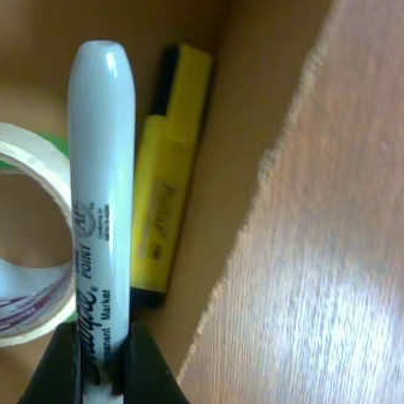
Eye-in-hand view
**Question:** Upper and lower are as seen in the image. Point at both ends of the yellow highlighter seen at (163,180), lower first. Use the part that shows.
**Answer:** (140,308) and (187,45)

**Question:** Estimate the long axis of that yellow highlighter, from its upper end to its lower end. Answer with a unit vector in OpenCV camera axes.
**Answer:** x=-0.18, y=0.98, z=-0.02

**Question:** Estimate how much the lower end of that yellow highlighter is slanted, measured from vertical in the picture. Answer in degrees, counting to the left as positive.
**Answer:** 10

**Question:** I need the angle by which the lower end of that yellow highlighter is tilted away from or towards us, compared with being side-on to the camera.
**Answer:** 4 degrees towards.

